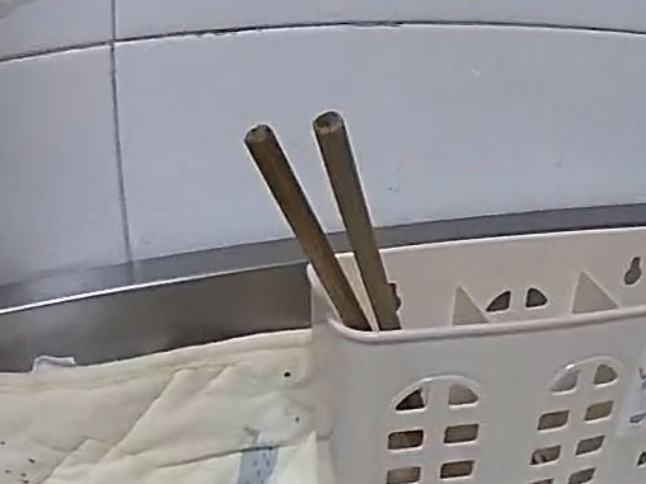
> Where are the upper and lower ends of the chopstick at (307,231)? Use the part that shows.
(254,126) and (362,334)
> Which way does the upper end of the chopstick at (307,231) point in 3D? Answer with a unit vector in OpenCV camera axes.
x=-0.32, y=-0.61, z=-0.73
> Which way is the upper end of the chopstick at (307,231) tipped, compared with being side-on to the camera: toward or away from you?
toward
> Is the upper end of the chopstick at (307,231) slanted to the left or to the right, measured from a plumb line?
left
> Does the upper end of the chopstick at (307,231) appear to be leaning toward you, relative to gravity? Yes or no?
yes
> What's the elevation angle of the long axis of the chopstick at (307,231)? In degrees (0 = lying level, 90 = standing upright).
60 deg
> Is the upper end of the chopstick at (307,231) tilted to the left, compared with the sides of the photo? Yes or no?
yes
